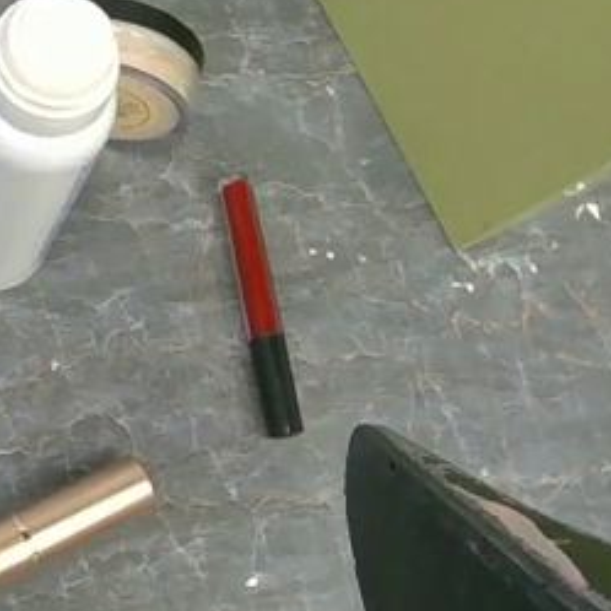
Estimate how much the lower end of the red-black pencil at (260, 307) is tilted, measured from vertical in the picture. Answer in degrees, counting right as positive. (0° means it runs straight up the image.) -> 12
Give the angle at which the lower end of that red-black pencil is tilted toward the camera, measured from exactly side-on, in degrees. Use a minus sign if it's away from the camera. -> 11
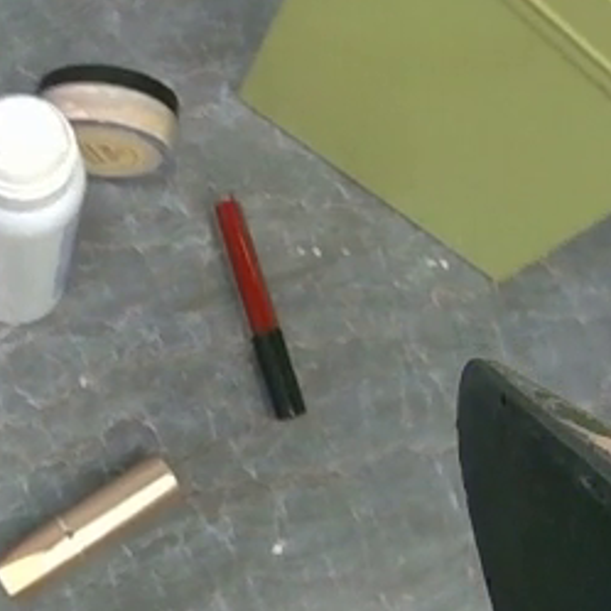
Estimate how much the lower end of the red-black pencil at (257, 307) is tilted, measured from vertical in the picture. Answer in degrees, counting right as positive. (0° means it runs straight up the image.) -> 17
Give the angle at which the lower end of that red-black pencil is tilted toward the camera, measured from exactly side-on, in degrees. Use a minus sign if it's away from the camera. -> 10
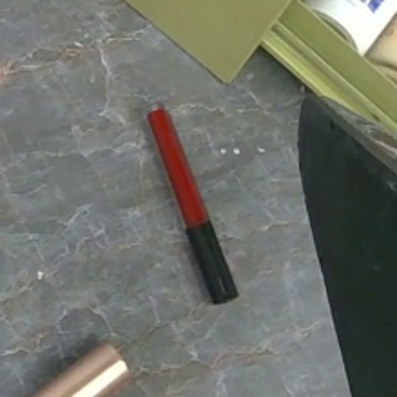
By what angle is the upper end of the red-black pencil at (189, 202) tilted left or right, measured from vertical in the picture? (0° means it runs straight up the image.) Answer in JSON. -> {"direction": "left", "degrees": 20}
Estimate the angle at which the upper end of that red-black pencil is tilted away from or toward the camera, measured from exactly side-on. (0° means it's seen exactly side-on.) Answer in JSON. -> {"direction": "away", "degrees": 9}
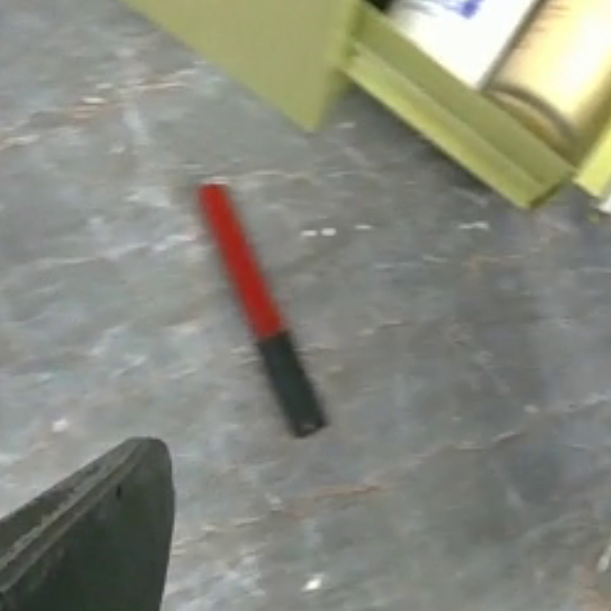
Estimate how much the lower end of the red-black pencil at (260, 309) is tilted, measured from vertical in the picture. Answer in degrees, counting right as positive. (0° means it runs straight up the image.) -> 23
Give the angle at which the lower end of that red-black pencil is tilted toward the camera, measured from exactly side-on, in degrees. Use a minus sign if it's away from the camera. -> 12
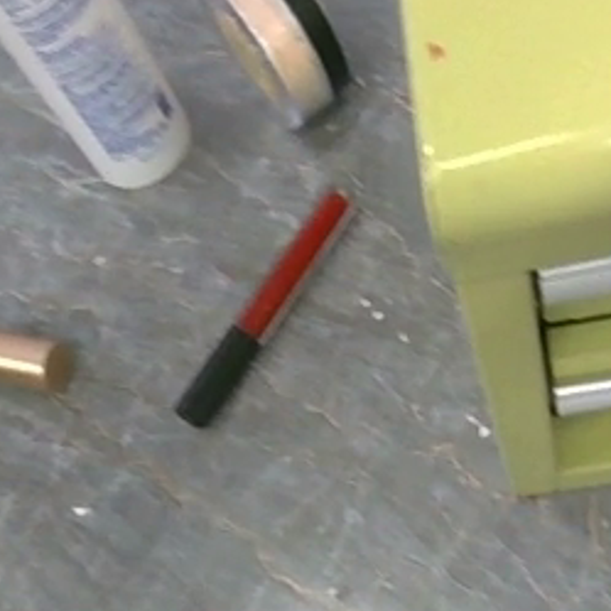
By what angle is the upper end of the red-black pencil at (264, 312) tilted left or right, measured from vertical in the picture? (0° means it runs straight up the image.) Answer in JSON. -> {"direction": "right", "degrees": 34}
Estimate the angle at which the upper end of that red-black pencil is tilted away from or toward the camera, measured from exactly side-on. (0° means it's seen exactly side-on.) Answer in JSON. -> {"direction": "away", "degrees": 14}
